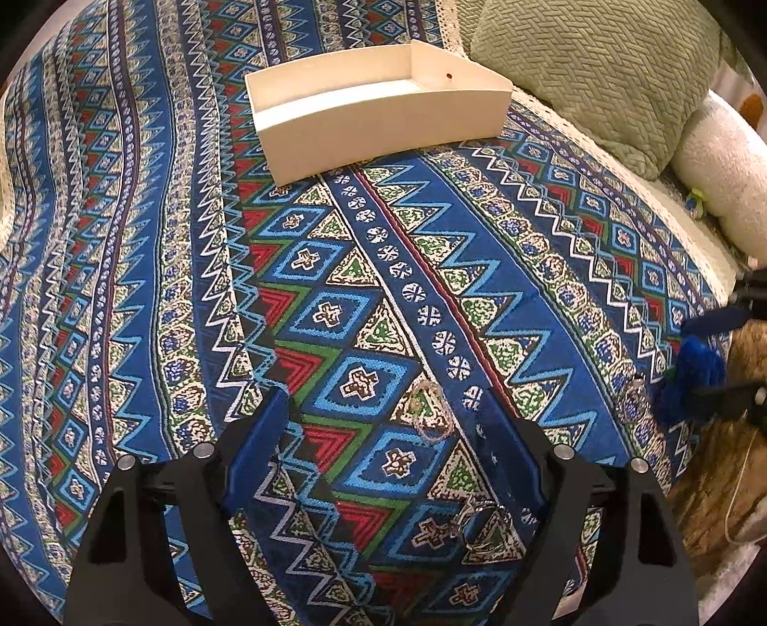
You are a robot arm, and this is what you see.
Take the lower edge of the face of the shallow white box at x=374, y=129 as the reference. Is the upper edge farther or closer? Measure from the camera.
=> closer
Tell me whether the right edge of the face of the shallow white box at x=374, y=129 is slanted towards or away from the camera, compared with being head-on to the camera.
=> away from the camera
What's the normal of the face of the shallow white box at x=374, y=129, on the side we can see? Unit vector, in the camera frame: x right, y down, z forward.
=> (0.40, 0.81, -0.43)
